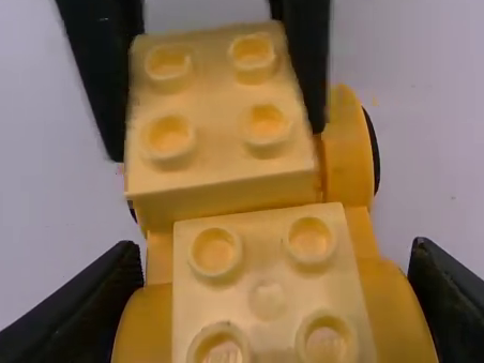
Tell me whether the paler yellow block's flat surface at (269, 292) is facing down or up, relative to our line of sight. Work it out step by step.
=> Normal (right, down, forward): (-0.06, -0.42, -0.91)
Result: up
